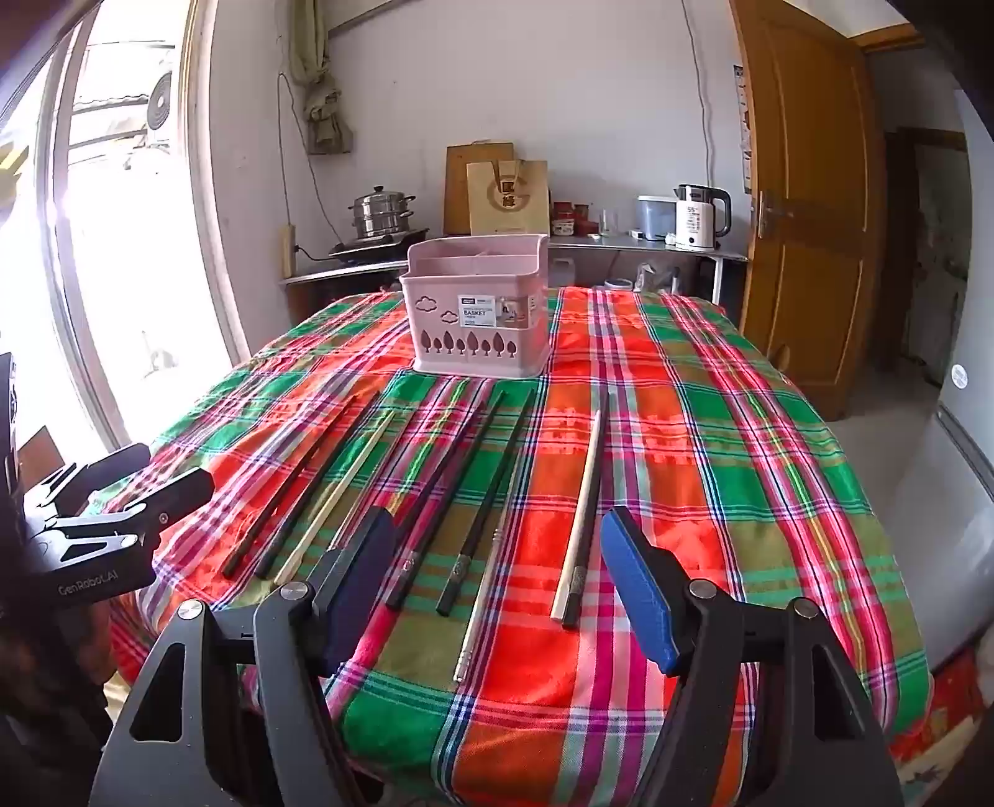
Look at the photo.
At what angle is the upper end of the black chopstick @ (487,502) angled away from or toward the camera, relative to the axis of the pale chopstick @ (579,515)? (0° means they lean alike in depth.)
1° away from the camera.

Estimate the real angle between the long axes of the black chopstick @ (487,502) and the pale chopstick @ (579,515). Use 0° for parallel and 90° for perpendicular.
2°.

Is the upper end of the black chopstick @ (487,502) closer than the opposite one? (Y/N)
N

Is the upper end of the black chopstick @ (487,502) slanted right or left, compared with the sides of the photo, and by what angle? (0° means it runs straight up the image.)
22° right.

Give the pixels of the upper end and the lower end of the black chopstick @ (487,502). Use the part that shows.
(533,388) and (440,614)

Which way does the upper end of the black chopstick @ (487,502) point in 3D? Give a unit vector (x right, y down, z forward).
[0.27, -0.51, 0.82]

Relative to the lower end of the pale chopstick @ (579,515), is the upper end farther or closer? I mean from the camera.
Farther.

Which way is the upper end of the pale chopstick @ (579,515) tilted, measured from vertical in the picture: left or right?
Right.

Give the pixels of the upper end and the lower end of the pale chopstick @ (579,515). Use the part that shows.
(599,408) and (555,620)

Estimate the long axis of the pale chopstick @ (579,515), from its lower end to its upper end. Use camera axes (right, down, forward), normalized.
[0.30, -0.52, 0.80]

